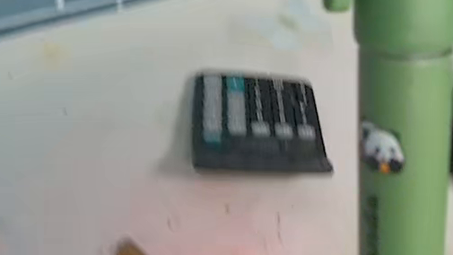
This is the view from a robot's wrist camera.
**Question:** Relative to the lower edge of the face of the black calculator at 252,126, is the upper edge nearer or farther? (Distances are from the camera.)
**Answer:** Farther

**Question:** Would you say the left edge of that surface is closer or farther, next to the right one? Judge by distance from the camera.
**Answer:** Closer

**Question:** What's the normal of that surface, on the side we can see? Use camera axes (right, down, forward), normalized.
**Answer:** (0.15, -0.73, -0.67)

